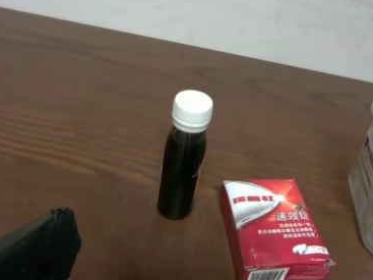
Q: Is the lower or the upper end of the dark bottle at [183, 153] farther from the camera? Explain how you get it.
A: Ends: lower [170, 218]; upper [196, 91]
Axis, upper to lower (right, down, forward): (-0.16, 0.82, 0.55)
Result: Lower
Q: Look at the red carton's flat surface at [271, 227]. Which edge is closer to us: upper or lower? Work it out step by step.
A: Normal (right, down, forward): (0.06, -0.78, -0.62)
Result: Lower
